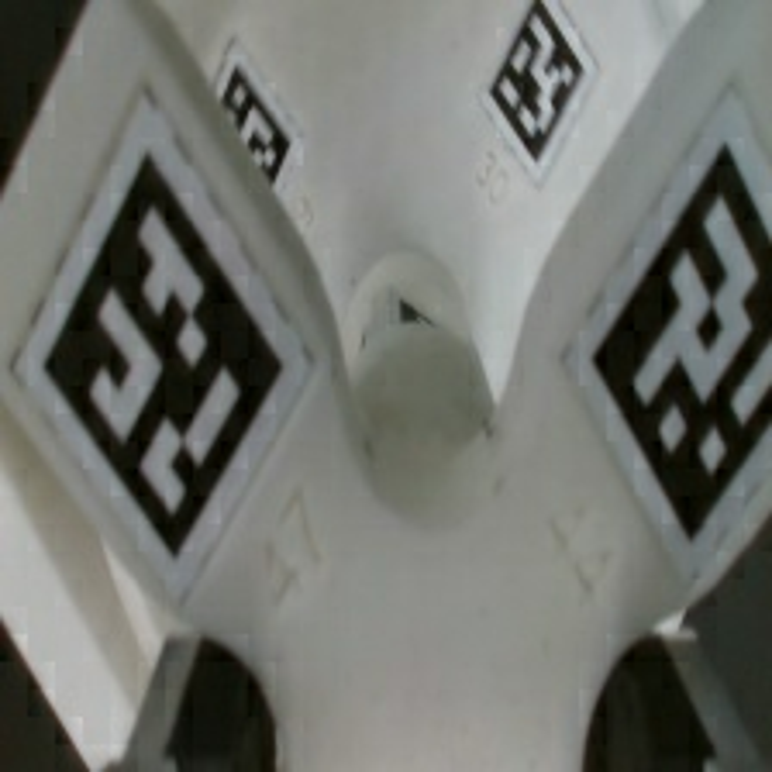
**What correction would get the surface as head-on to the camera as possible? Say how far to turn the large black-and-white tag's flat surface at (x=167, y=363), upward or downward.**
Turn it 22° up

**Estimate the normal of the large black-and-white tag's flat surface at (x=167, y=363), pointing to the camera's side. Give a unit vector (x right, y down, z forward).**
(0.03, 0.38, -0.92)

